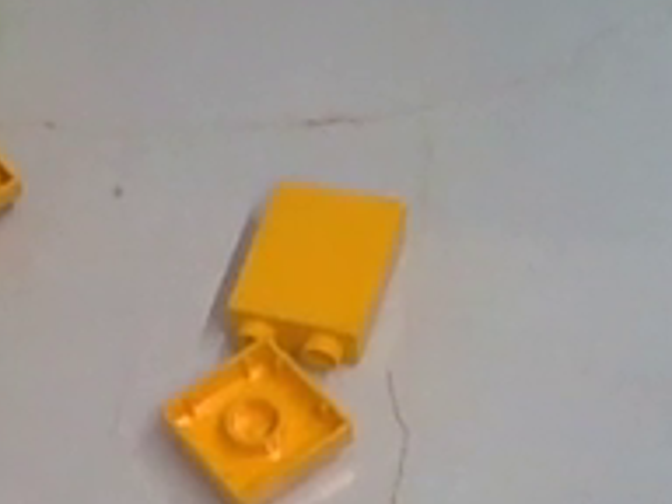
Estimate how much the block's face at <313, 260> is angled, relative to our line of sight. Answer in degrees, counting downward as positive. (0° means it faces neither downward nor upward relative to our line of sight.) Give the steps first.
Normal (right, down, forward): [-0.03, -0.55, -0.83]
Result: -33
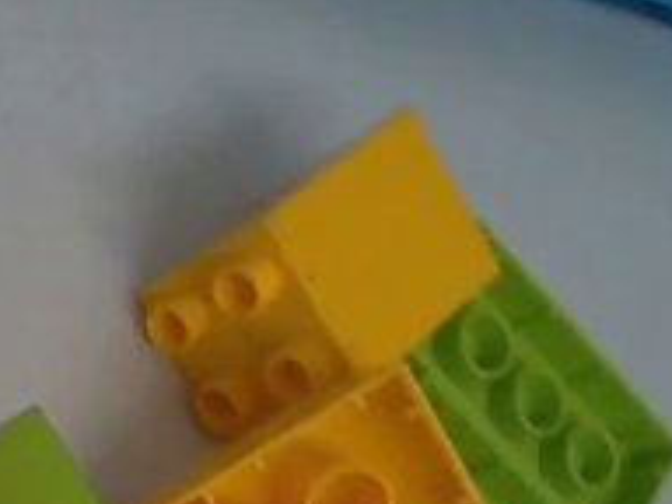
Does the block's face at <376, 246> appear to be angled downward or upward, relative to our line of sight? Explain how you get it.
Normal (right, down, forward): [0.69, -0.33, -0.65]
Result: up
